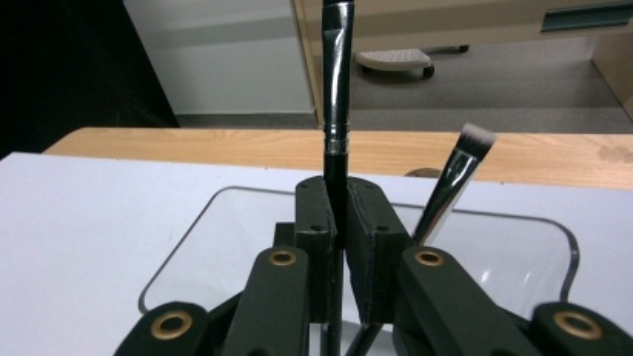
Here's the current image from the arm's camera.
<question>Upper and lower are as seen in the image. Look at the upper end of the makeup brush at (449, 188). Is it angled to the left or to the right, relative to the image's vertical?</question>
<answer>Right</answer>
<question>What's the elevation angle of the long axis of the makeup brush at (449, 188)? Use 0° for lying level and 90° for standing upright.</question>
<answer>63 deg</answer>
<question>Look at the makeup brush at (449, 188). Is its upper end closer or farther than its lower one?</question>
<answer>Closer</answer>
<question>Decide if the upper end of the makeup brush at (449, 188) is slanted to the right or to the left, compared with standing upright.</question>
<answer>Right</answer>
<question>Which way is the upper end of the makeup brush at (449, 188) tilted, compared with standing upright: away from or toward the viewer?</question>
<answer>Away</answer>
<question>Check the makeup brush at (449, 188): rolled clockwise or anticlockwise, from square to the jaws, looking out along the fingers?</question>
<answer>Clockwise</answer>
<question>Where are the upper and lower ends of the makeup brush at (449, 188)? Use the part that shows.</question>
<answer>(482, 128) and (417, 244)</answer>
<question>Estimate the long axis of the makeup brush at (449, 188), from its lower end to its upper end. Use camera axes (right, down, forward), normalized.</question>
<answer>(0.26, -0.84, -0.48)</answer>
